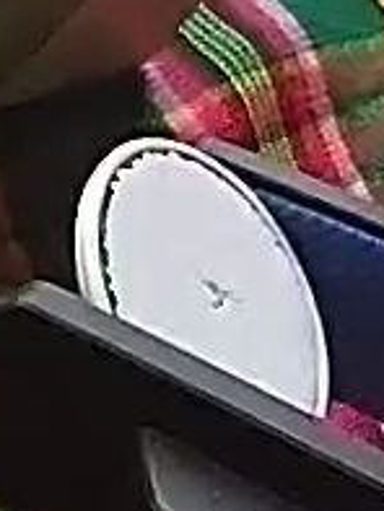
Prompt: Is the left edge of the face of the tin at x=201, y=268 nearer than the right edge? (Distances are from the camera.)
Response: Yes.

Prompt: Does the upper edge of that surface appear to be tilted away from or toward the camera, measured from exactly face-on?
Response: Away.

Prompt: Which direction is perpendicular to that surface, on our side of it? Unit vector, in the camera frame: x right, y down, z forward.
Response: [0.68, -0.44, -0.58]

